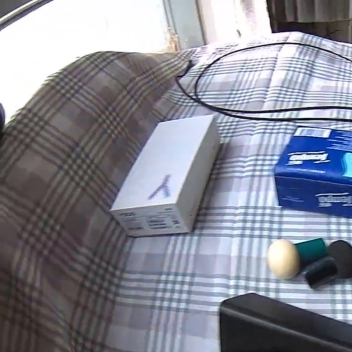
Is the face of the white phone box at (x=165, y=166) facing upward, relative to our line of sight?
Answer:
yes
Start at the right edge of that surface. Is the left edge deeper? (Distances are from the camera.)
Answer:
yes
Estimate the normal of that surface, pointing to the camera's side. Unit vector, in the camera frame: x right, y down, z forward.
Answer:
x=-0.34, y=-0.73, z=-0.59
